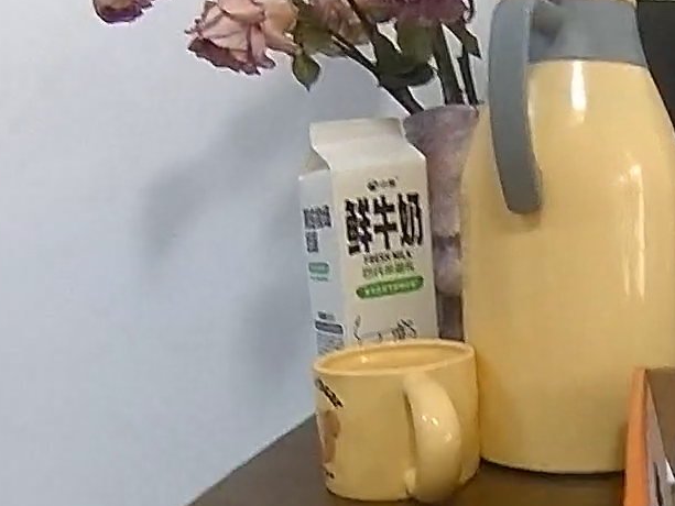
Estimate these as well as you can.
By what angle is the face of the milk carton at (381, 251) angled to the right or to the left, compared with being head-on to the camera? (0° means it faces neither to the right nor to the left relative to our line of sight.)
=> 22° to the right
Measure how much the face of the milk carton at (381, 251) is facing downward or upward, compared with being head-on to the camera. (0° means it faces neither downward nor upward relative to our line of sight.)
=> 1° upward
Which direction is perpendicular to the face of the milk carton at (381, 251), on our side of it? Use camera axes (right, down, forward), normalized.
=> (0.33, -0.02, -0.94)
